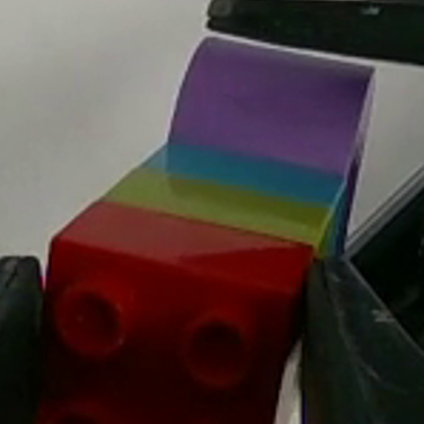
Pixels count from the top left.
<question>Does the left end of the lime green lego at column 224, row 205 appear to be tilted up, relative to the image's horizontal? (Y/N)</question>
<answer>Y</answer>
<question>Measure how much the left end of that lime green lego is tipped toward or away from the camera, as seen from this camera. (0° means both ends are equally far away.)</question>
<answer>away by 13°</answer>
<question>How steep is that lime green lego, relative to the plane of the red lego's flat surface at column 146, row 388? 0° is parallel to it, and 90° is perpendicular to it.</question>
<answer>8°</answer>
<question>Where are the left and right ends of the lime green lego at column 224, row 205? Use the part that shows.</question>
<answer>column 109, row 180 and column 339, row 230</answer>
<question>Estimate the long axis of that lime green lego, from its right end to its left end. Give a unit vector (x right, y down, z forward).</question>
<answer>[-0.95, -0.21, 0.23]</answer>
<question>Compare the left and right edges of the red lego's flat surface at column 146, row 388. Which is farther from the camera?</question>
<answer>left</answer>
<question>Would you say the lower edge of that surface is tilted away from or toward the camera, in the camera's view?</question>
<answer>away</answer>
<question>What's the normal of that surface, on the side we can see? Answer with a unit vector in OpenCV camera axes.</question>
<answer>[-0.15, 0.26, -0.95]</answer>
